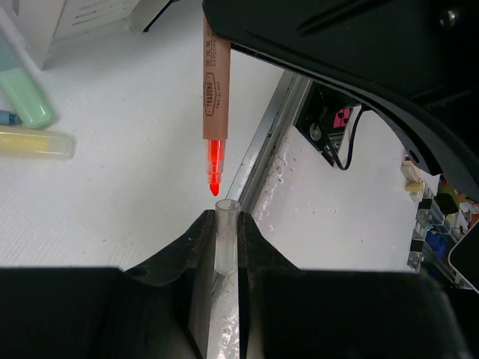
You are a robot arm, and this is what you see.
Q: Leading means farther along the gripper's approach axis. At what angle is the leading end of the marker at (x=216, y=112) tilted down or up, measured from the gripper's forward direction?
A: 59 degrees up
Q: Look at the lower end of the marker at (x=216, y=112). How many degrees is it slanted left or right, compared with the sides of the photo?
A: 0 degrees
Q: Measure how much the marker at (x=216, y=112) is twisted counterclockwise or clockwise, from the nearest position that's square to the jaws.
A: 1 degree clockwise
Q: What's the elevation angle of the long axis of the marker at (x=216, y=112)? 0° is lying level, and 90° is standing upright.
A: 17 degrees
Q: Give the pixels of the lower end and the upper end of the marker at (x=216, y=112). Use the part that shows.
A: (x=216, y=195) and (x=215, y=18)
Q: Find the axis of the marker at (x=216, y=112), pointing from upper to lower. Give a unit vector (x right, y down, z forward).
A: [-0.02, 0.94, 0.33]
